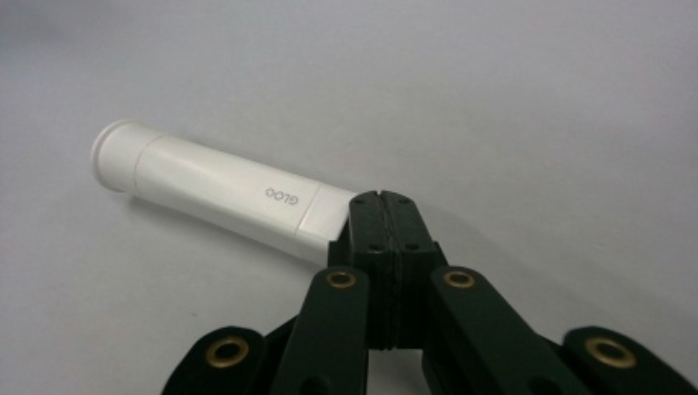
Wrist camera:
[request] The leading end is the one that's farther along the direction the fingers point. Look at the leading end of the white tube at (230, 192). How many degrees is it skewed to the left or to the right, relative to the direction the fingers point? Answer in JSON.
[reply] {"direction": "left", "degrees": 73}
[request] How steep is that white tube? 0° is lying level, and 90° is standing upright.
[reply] 5 degrees
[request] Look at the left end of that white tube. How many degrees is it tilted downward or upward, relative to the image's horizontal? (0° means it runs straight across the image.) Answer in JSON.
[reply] {"direction": "up", "degrees": 19}
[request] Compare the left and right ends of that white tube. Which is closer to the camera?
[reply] right
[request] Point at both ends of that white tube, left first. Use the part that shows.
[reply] (93, 146) and (342, 231)
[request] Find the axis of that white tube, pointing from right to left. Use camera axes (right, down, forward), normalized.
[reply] [-0.93, -0.30, 0.20]
